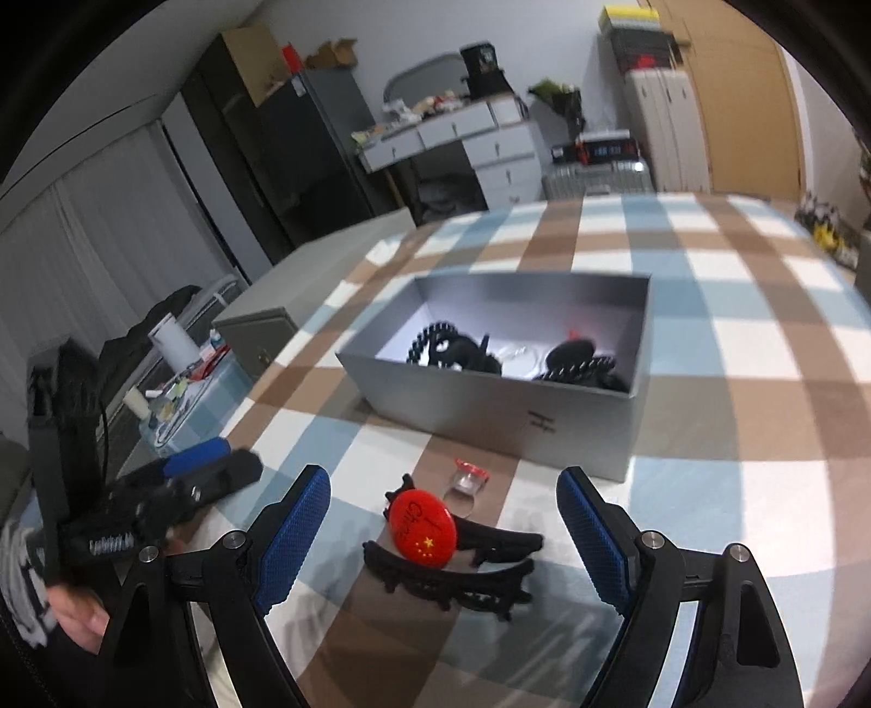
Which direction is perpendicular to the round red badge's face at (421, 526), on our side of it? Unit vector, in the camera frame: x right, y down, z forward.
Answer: x=-0.61, y=-0.21, z=-0.76
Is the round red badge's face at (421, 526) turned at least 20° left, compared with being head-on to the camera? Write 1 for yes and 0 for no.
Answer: 1
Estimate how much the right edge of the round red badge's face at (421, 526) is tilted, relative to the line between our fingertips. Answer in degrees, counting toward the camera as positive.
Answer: 36
